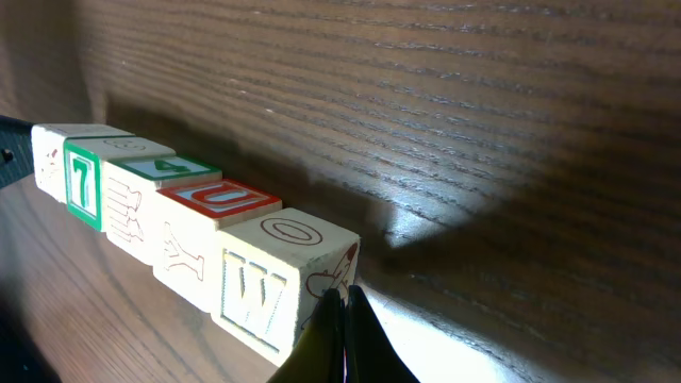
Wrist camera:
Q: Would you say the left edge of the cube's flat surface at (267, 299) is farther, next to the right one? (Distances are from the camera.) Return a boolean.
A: true
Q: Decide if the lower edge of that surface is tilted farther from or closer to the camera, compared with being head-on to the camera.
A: farther
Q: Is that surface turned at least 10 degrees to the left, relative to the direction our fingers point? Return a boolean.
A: true
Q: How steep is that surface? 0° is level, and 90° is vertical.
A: 4 degrees
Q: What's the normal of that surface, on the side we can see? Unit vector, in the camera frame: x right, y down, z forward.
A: x=-0.48, y=0.13, z=-0.87
